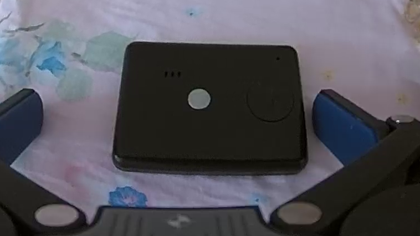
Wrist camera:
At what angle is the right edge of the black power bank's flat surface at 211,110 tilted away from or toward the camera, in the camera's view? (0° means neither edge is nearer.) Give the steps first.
Normal (right, down, forward): x=0.06, y=-0.35, z=-0.93
Result: Away by 4 deg.

